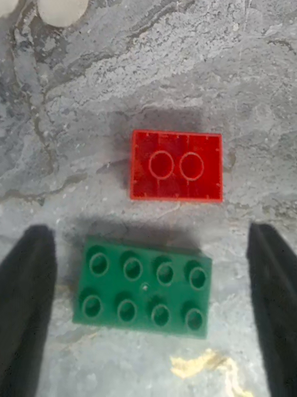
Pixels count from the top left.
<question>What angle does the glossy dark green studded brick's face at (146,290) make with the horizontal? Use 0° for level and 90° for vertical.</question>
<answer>0 degrees</answer>
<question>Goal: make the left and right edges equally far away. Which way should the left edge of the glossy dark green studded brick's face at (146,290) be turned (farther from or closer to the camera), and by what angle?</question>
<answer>turn it farther from the camera by 8 degrees</answer>
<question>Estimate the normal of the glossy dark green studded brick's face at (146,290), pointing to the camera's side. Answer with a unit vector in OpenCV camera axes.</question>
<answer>x=0.14, y=0.05, z=-0.99</answer>
